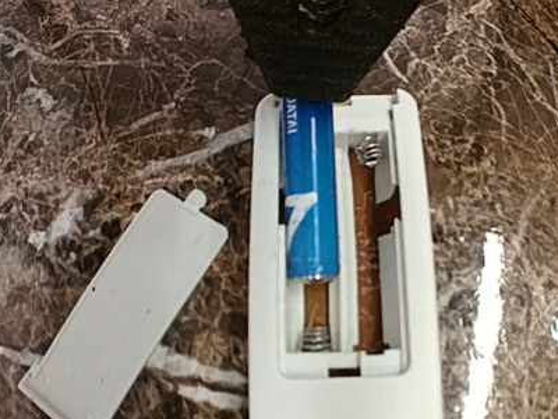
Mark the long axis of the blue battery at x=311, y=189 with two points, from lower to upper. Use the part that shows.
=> x=315, y=281 and x=307, y=98
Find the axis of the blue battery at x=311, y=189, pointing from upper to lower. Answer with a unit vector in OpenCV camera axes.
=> x=0.04, y=0.99, z=-0.16
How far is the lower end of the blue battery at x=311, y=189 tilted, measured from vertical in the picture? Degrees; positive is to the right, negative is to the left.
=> 2
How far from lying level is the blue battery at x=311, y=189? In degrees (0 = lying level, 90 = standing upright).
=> 15°.
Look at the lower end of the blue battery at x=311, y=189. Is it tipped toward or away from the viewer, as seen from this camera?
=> Toward.
